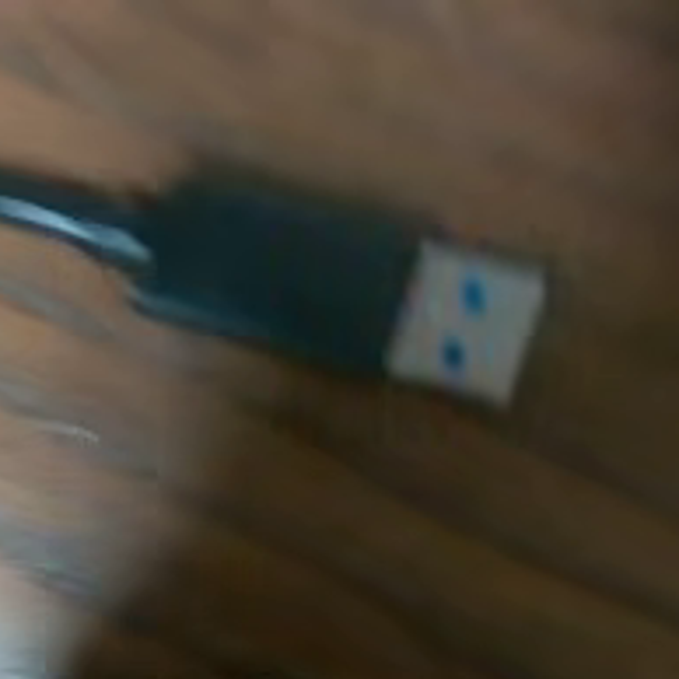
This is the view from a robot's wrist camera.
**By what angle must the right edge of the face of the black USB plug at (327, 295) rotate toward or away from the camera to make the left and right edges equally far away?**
Turn it toward the camera by 3°

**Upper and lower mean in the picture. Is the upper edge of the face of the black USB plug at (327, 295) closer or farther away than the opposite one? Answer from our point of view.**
Farther away

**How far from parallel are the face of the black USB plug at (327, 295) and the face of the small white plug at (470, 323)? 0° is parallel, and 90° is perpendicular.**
0°

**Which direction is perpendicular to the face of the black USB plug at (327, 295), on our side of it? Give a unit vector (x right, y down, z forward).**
(0.06, -0.13, -0.99)

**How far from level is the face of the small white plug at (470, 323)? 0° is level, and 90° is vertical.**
0°

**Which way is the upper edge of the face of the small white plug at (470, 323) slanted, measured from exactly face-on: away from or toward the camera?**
Away

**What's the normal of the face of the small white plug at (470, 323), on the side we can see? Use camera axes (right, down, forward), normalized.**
(0.06, -0.13, -0.99)

